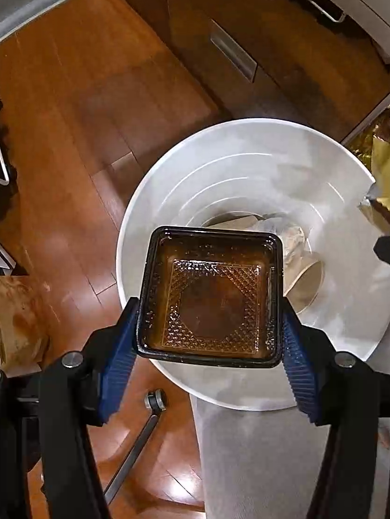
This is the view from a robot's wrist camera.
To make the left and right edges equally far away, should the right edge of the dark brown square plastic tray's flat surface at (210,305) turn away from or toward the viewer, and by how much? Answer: Turn it toward the viewer by 3°.
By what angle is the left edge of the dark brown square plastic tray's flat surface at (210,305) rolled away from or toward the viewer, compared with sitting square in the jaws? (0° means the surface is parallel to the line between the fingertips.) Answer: Toward by 1°.
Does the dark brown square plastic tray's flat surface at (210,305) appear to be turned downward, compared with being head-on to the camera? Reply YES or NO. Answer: NO
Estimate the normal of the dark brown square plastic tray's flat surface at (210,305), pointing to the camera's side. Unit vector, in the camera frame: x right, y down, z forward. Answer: (0.00, -0.43, -0.90)
